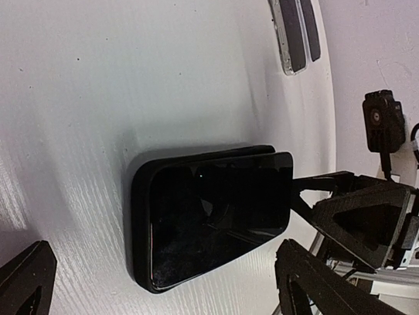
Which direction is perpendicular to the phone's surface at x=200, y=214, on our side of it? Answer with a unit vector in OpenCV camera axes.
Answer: (0.73, 0.08, -0.68)
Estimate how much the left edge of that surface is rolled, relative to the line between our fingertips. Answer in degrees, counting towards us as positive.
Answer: 37
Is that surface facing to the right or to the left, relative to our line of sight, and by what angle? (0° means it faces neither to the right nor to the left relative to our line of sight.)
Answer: right by 46°
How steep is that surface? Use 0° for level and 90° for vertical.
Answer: 7°
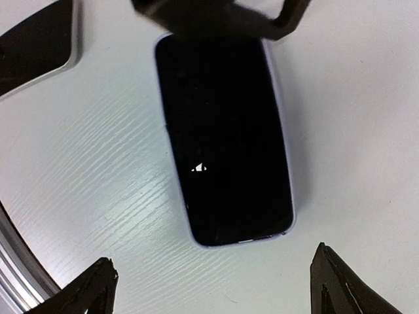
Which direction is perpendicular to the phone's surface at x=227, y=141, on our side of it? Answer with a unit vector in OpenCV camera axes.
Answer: (-0.04, 0.12, -0.99)
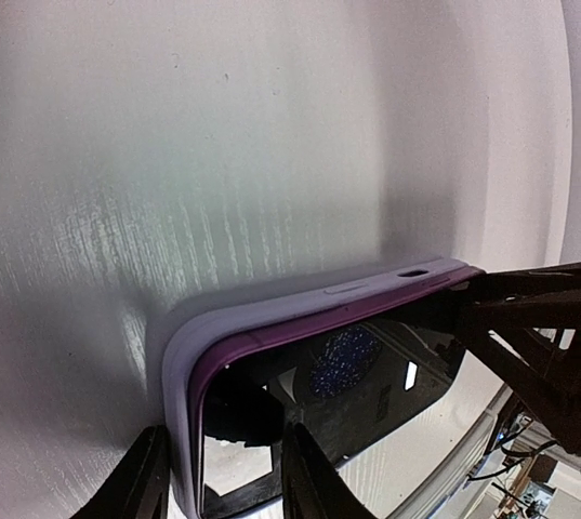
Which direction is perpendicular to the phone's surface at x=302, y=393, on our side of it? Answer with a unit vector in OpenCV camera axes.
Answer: (0.60, 0.30, -0.74)
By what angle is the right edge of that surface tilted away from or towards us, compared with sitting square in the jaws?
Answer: away by 28°
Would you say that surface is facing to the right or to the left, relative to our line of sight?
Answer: right
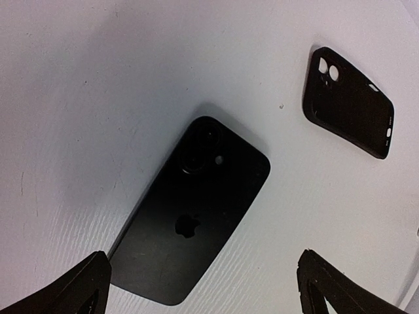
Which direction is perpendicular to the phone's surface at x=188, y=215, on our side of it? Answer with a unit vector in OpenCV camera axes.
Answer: (0.29, 0.11, -0.95)
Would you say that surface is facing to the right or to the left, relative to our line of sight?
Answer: right
